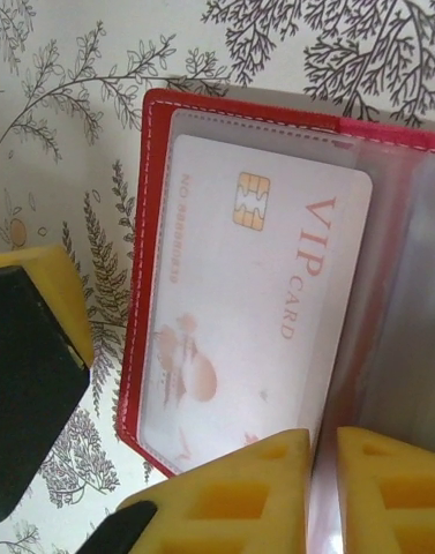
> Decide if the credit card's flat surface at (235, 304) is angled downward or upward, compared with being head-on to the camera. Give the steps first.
Normal (right, down, forward): x=-0.69, y=0.13, z=-0.71
Result: Downward
